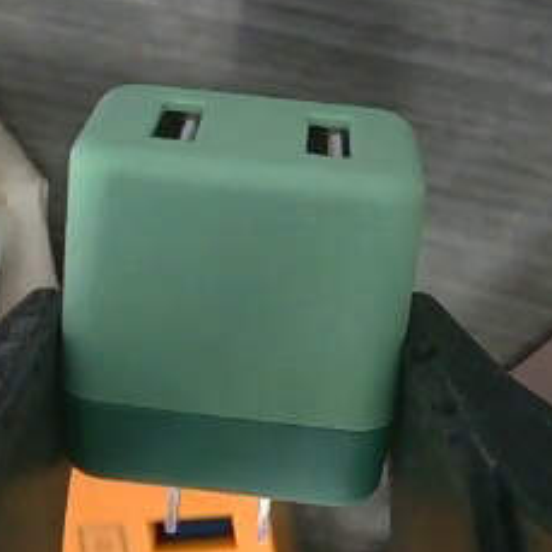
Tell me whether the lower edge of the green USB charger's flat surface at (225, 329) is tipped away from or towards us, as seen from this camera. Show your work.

Normal (right, down, forward): x=-0.07, y=0.43, z=-0.90
Result: away

